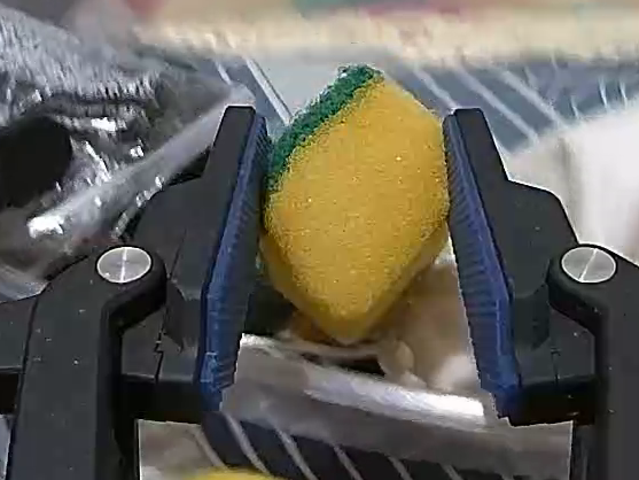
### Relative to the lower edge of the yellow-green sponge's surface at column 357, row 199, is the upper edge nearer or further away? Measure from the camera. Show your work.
Normal (right, down, forward): [0.11, -0.17, -0.98]
Result: further away

